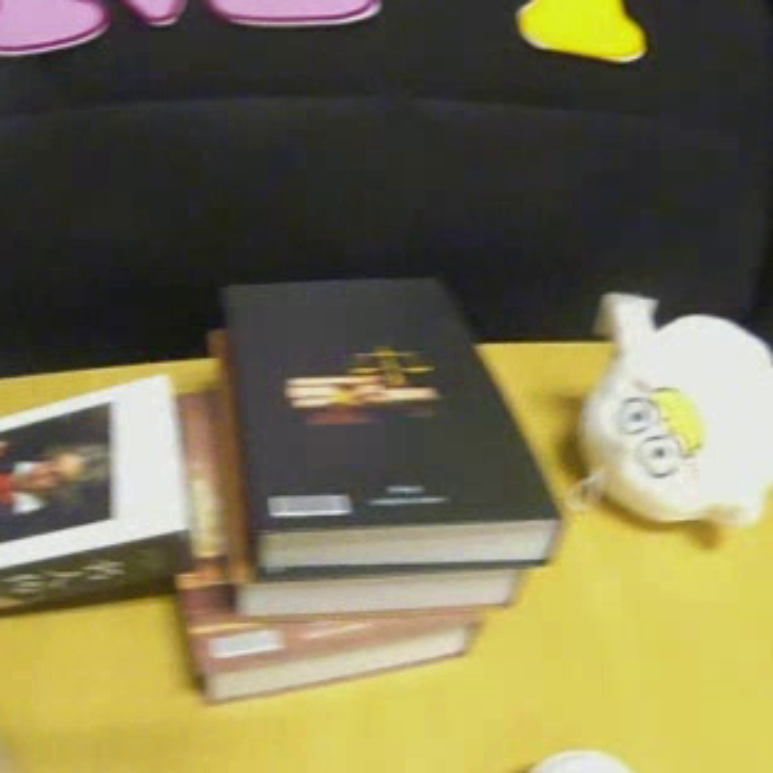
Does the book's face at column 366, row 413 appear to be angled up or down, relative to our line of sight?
Up
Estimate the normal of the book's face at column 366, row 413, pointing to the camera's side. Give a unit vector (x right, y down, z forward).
(0.05, -0.83, -0.55)
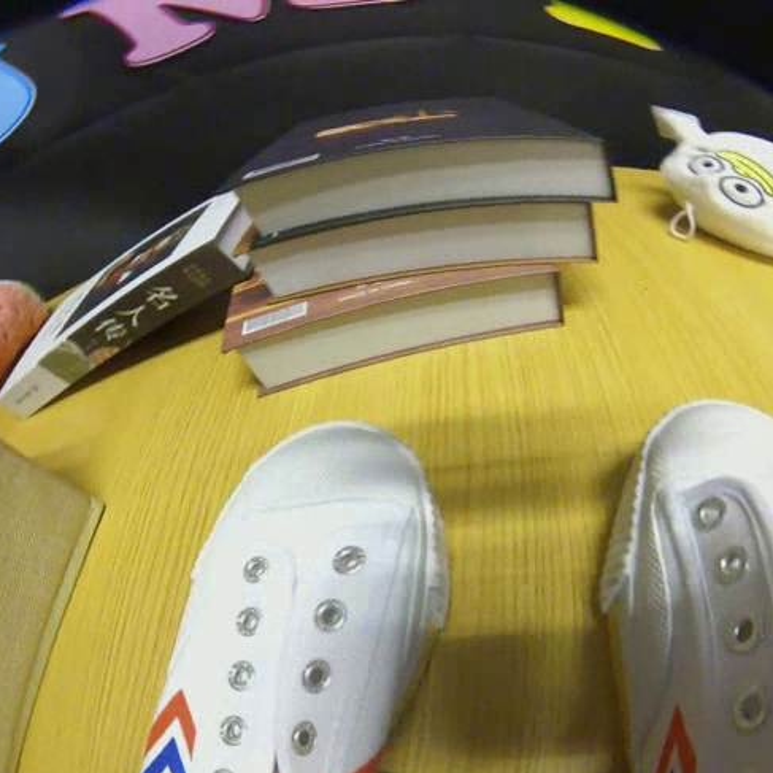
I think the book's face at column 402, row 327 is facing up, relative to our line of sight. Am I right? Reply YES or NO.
NO
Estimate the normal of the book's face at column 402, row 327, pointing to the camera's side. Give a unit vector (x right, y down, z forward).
(0.10, 0.58, -0.81)
